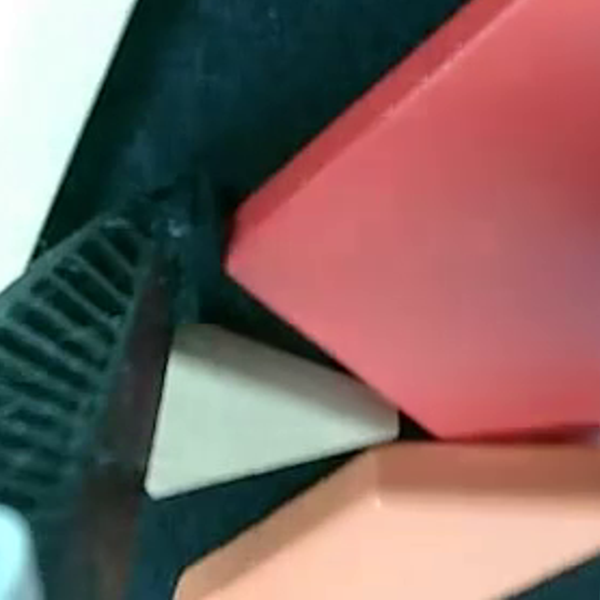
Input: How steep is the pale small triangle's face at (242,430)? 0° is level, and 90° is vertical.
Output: 4°.
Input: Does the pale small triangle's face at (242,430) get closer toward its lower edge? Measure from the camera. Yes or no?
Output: No.
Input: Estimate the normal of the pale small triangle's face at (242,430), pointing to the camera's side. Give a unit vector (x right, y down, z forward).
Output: (-0.06, 0.61, -0.79)
